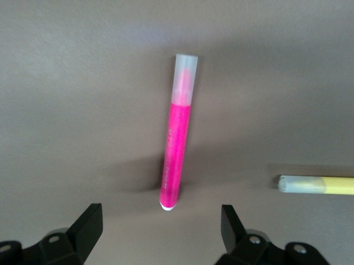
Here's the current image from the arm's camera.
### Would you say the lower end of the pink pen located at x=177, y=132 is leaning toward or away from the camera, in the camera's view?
Away.

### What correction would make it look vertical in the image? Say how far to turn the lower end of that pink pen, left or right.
Turn it 8 degrees right.

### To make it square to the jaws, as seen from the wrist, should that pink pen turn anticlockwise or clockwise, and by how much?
Turn it 8 degrees anticlockwise.

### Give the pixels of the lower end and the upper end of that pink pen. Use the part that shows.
x=167, y=210 and x=187, y=55

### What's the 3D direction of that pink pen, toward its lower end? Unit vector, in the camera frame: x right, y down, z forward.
[-0.12, 0.93, 0.33]

